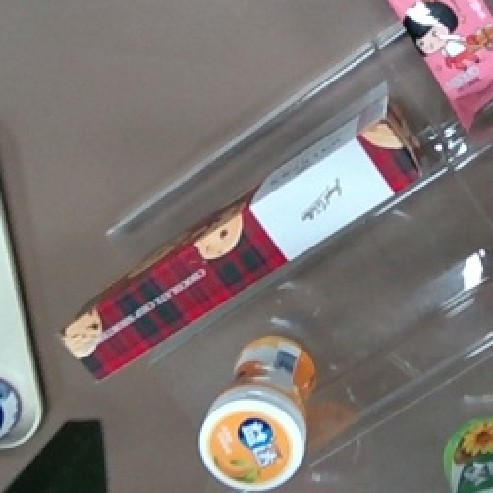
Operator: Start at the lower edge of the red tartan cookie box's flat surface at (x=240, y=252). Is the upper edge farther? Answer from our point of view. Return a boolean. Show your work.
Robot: Normal (right, down, forward): [-0.19, 0.33, -0.93]
Result: False
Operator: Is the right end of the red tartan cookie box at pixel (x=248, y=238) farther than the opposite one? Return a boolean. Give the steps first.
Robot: Ends: right (x=408, y=130); left (x=73, y=356)
Axis, left to right (right, down, forward): [0.78, -0.53, -0.33]
Result: False
